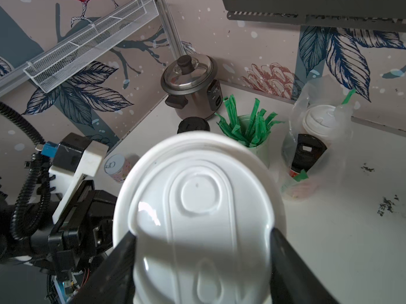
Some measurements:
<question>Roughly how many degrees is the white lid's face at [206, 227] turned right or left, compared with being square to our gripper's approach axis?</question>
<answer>2 deg right</answer>
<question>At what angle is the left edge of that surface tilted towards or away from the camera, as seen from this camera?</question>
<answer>3 deg towards the camera</answer>
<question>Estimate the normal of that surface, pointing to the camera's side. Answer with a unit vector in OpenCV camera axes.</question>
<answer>x=0.03, y=-0.03, z=-1.00</answer>
